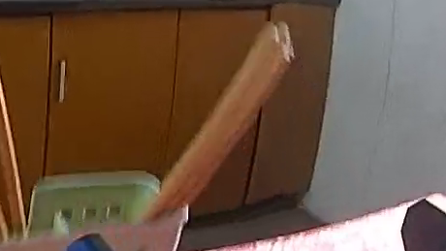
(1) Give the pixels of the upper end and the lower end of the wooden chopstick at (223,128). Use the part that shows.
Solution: (288,27) and (150,225)
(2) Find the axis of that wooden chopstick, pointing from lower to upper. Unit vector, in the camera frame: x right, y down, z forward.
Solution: (0.60, -0.78, -0.20)
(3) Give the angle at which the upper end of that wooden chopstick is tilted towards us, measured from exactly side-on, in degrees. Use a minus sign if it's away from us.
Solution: 12
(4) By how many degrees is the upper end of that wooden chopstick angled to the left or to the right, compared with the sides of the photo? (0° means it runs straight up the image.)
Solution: 35° to the right
